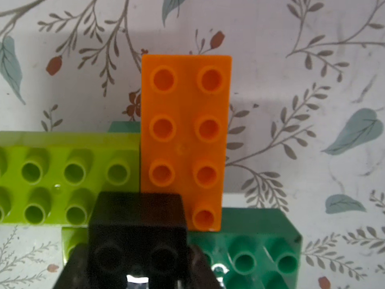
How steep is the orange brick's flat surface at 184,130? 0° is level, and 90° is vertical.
2°

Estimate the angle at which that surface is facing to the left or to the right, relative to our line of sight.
8° to the right

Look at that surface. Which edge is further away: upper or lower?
the lower edge

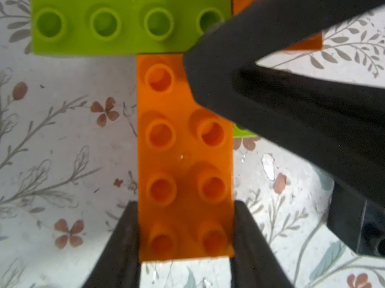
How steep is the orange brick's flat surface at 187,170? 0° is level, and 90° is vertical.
2°

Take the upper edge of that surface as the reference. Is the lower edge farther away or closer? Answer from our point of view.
farther away

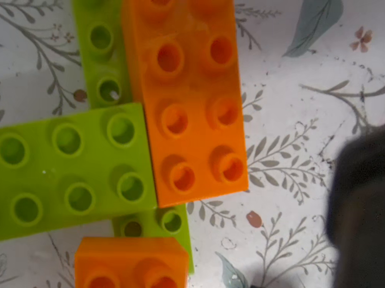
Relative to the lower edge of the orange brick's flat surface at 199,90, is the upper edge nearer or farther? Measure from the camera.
farther

